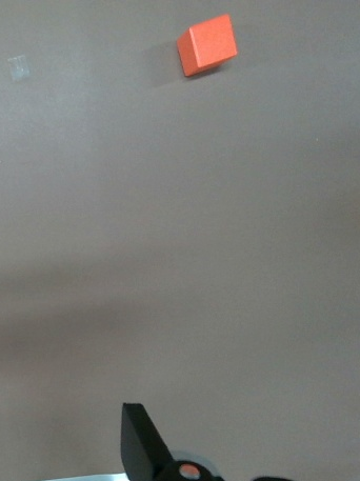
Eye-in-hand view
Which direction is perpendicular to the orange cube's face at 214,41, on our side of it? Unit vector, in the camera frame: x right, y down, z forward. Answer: (0.26, 0.22, -0.94)
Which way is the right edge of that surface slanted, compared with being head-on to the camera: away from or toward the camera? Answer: Away.
